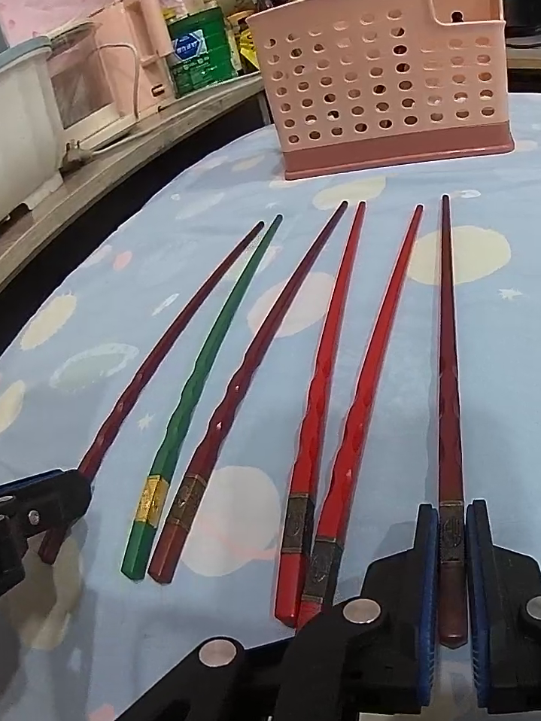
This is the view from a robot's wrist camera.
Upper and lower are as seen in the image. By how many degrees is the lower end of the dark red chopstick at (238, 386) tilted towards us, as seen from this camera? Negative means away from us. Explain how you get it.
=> Ends: lower (156, 581); upper (346, 202)
Axis, upper to lower (right, down, forward): (-0.36, 0.71, -0.61)
Result: 41
